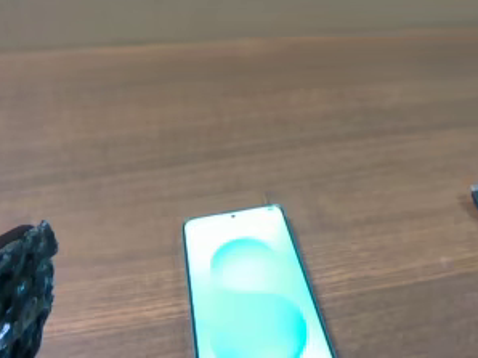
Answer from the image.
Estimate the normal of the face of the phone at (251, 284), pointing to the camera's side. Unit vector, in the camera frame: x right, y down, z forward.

(-0.06, -0.77, -0.64)

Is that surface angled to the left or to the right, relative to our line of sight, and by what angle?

To the left by 4°.

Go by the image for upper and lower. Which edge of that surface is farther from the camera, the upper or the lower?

The upper edge.

